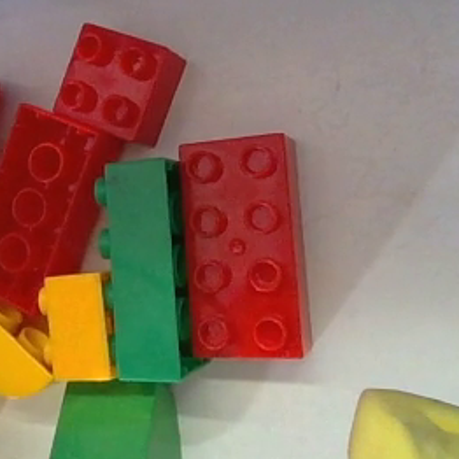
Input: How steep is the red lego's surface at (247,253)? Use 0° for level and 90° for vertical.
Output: 1°
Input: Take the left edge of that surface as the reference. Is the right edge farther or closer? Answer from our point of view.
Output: Closer
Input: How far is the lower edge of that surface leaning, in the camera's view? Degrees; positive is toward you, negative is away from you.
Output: -1
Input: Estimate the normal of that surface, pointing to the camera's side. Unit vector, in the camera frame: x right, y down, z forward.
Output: (-0.24, -0.01, -0.97)
